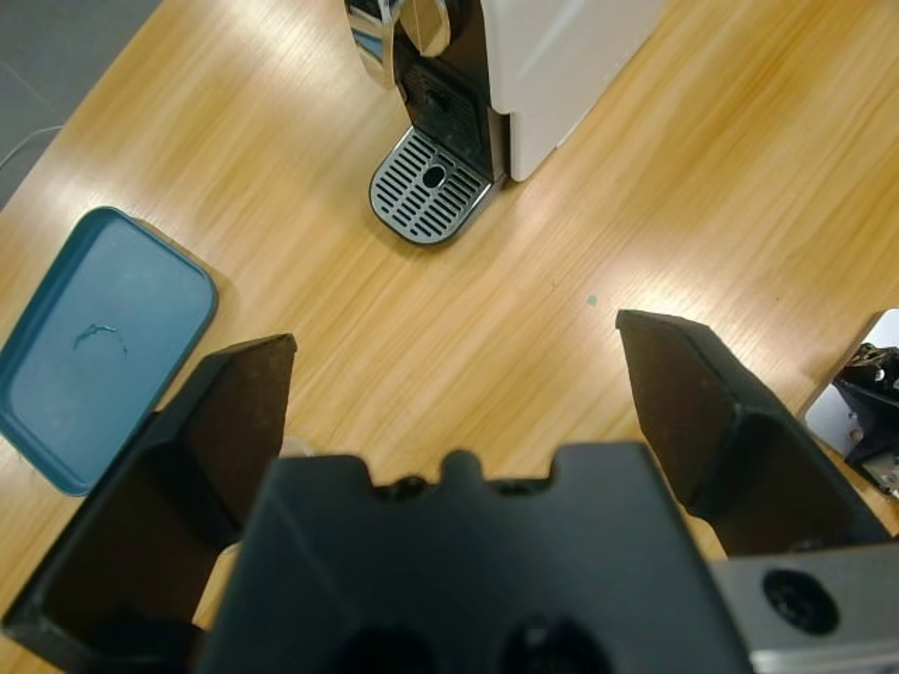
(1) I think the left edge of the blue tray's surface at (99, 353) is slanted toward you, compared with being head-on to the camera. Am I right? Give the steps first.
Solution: Normal (right, down, forward): [-0.15, -0.13, -0.98]
Result: no
